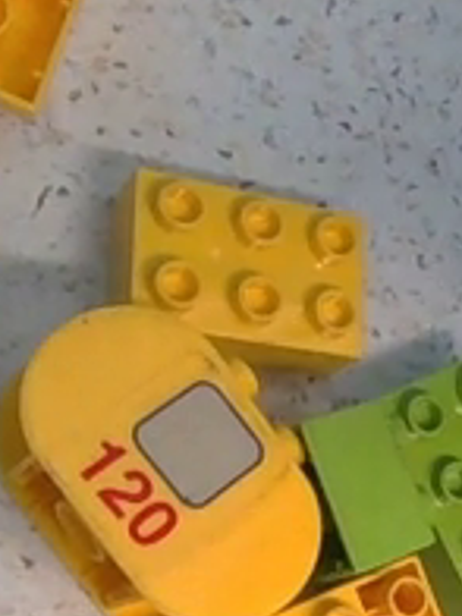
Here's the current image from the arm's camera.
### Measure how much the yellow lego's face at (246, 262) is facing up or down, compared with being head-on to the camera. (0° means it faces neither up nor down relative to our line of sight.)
19 degrees up

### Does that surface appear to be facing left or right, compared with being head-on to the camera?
right

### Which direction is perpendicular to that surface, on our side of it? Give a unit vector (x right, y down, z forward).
x=0.33, y=-0.28, z=-0.90

